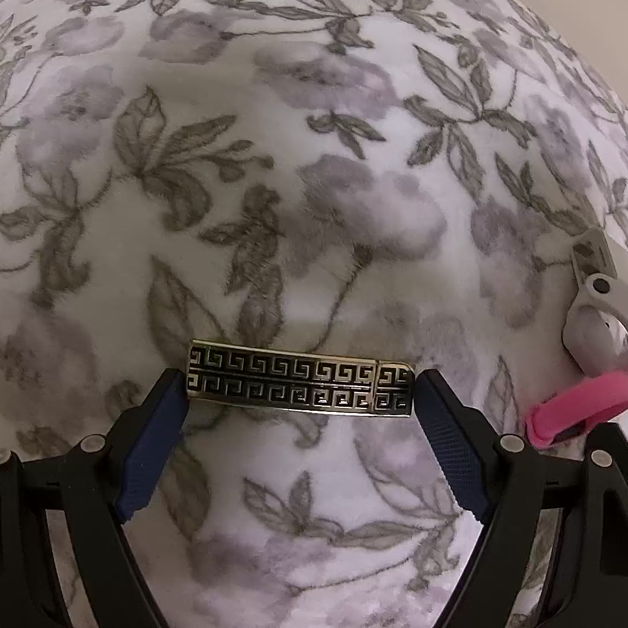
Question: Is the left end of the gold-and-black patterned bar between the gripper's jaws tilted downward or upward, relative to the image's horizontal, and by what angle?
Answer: upward by 6°

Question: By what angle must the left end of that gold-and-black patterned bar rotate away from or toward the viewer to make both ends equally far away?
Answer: turn it away from the viewer by 8°

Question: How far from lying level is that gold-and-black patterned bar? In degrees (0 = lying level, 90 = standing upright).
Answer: 1°

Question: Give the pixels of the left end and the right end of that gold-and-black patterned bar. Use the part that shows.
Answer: (186,369) and (413,391)

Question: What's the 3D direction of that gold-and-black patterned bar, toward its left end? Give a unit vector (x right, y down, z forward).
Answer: (-0.98, -0.12, -0.14)

